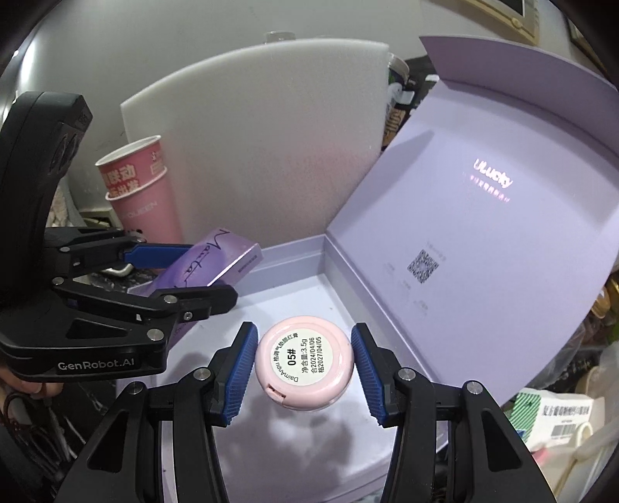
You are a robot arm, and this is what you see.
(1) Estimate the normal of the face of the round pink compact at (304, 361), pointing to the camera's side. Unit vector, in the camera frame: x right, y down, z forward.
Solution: [-0.06, -0.75, -0.66]
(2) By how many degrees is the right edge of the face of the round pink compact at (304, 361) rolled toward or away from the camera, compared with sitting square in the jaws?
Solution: 4° toward
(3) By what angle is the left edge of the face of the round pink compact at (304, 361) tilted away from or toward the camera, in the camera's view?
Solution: 5° away
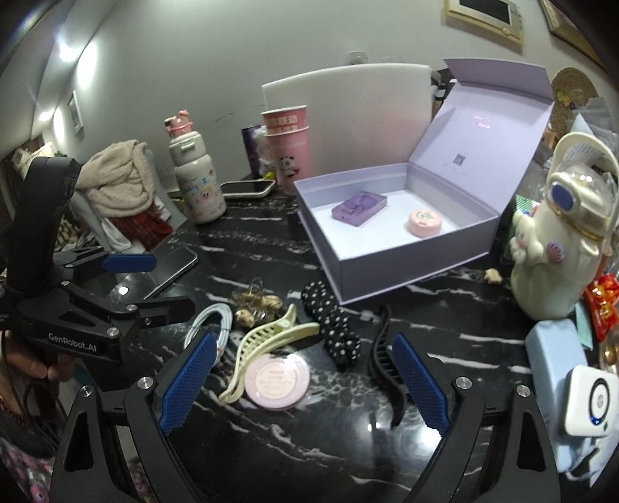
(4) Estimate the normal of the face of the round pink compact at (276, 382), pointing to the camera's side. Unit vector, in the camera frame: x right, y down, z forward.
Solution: [-0.15, -0.79, -0.60]
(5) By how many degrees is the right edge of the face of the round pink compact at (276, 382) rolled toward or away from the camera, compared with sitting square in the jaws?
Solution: 10° toward
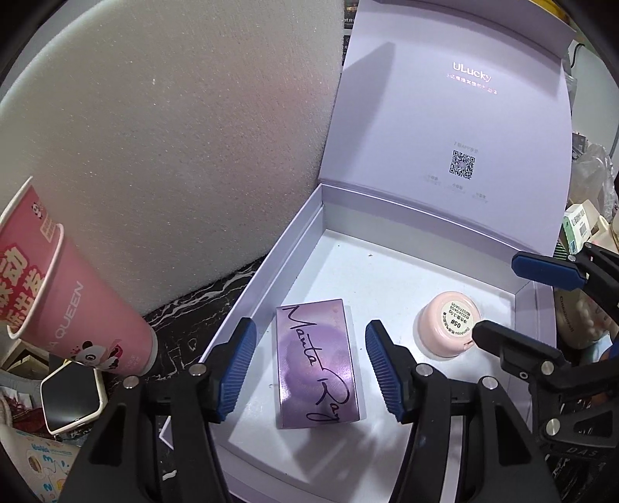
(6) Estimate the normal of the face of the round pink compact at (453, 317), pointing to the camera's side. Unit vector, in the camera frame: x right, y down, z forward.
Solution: [-0.07, -0.59, -0.80]
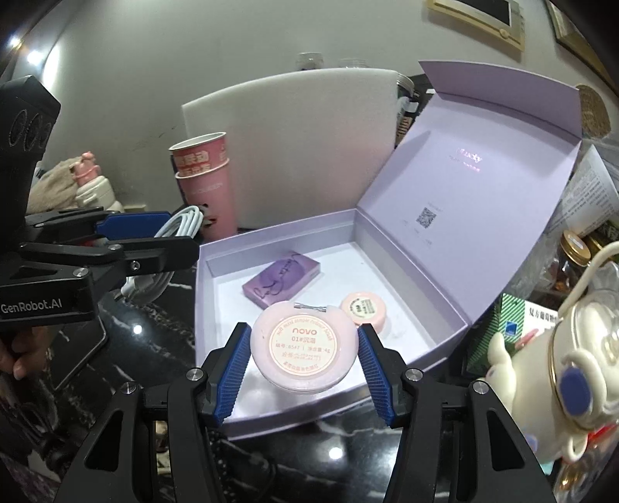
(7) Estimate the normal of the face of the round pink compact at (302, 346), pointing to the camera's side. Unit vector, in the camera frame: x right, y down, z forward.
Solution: [0.01, -0.67, -0.74]
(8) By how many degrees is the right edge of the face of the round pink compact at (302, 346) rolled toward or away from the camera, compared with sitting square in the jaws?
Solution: 1° toward
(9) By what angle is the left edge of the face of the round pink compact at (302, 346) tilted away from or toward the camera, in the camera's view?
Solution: 1° away
